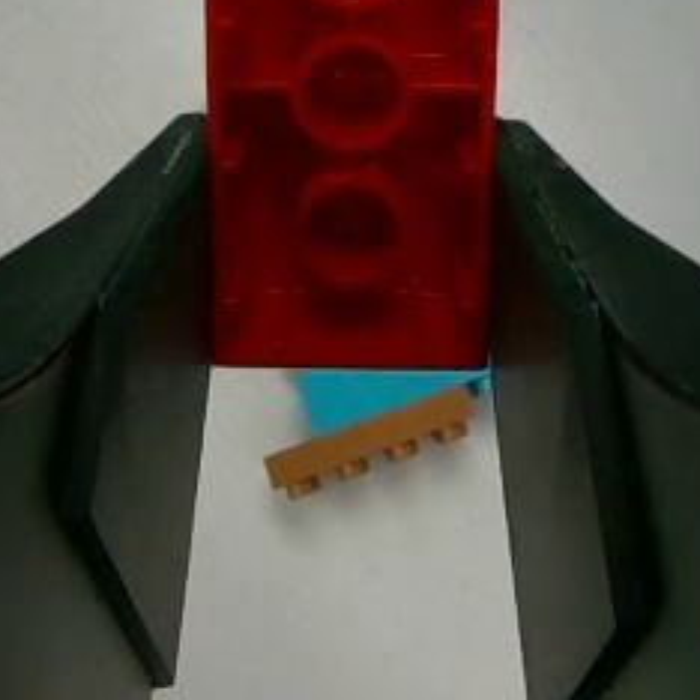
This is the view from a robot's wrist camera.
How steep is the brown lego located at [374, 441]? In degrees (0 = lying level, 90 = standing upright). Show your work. Ends: right [476, 405]; left [271, 478]
Axis, left to right (right, down, forward): x=0.95, y=-0.31, z=0.05
Up: x=-0.01, y=-0.08, z=-1.00
Result: 2 deg
